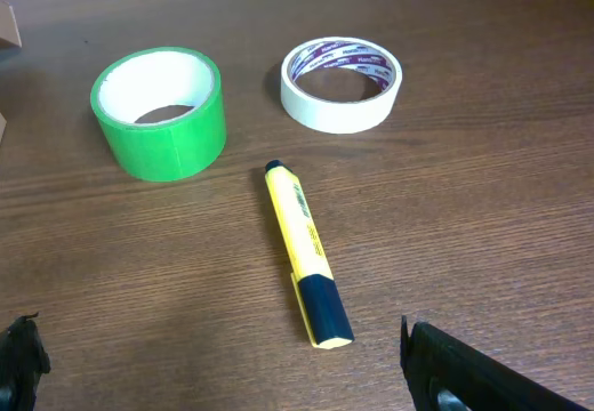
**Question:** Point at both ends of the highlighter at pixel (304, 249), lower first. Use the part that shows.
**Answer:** (335, 347) and (276, 159)

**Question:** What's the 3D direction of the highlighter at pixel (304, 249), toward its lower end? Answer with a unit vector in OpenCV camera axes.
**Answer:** x=0.25, y=0.78, z=-0.57

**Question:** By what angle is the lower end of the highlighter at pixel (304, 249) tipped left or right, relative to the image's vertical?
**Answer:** right by 17°

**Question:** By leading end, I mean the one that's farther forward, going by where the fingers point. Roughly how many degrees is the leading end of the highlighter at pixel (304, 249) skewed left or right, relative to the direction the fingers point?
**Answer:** left by 10°

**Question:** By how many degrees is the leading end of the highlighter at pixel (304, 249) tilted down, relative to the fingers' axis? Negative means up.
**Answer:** -28

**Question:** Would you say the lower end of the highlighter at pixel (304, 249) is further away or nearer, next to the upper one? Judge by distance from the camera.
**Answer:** nearer

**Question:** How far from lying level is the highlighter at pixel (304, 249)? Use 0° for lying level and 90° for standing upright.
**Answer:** 2°

